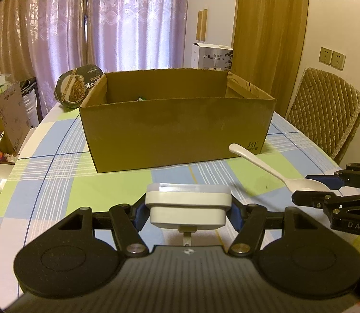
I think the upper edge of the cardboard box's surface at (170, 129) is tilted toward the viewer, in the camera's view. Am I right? yes
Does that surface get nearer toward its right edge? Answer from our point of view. no
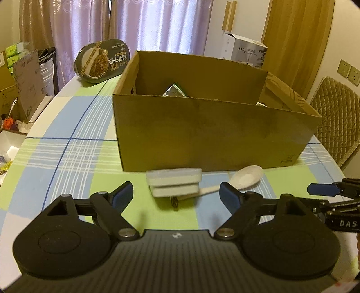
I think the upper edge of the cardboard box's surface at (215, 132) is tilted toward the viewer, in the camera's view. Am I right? yes
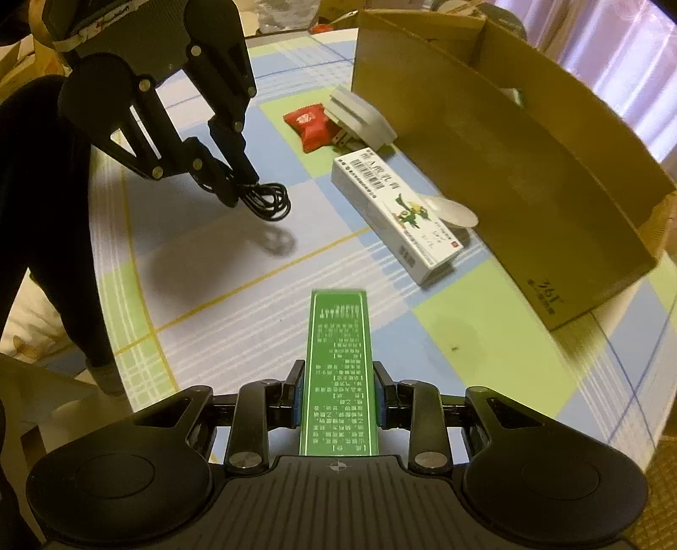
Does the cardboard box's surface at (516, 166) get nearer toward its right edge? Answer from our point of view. yes
